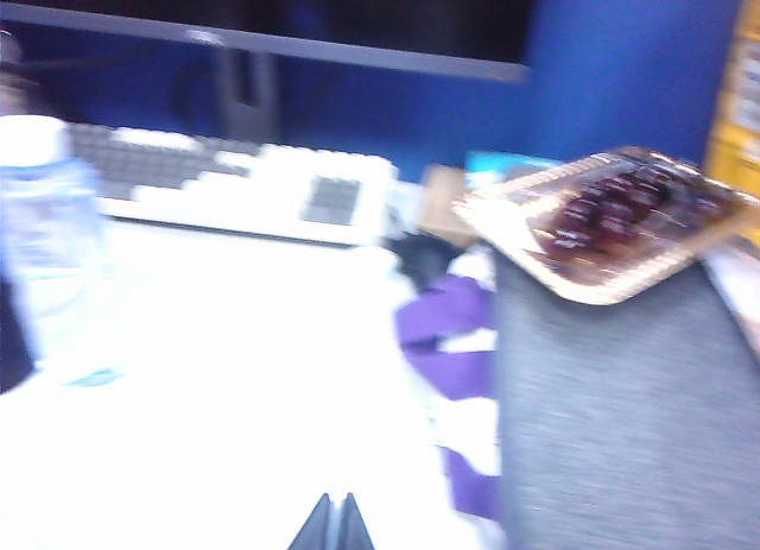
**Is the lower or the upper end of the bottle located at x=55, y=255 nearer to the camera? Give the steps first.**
Ends: upper x=38, y=115; lower x=72, y=390
Axis, lower to upper (right, down, forward): [0.29, -0.72, -0.63]
Result: the upper end

